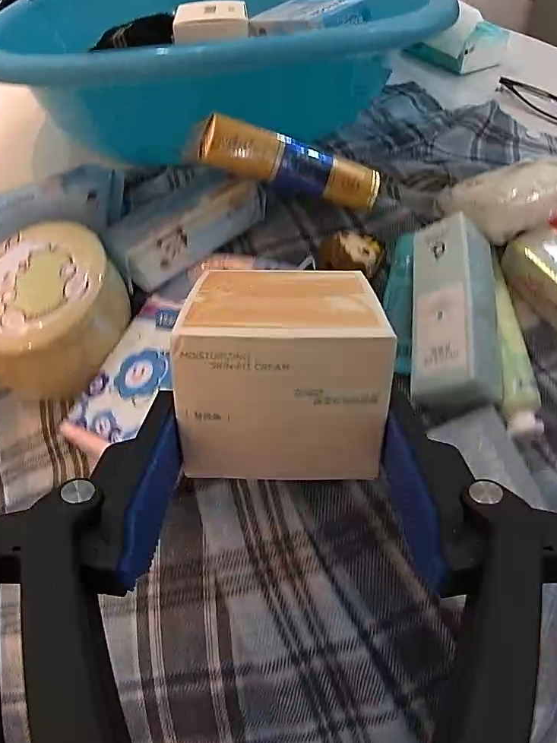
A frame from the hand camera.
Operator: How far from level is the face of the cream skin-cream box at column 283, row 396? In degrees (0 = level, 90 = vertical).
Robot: 51°
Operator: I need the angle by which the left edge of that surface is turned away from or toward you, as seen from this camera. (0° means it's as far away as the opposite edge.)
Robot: toward by 1°
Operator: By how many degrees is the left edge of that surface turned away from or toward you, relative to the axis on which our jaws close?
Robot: 0°
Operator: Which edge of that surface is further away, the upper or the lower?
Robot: lower
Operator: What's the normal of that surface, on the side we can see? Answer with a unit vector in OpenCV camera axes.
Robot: x=0.00, y=0.37, z=-0.93
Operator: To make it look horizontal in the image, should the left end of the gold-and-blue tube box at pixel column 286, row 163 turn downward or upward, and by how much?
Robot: turn it down by 20°
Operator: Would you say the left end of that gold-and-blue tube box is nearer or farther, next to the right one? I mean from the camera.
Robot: nearer
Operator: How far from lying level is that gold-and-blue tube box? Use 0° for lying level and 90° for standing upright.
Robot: 28°
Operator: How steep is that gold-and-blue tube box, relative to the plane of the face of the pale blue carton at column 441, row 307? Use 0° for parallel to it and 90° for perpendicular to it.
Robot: 73°
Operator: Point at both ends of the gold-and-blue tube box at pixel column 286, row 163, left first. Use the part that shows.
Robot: column 193, row 131 and column 378, row 199
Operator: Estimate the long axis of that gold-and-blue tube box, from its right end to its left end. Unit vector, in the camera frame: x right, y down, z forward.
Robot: x=-0.88, y=-0.15, z=-0.45
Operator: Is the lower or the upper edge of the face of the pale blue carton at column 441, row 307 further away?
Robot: upper
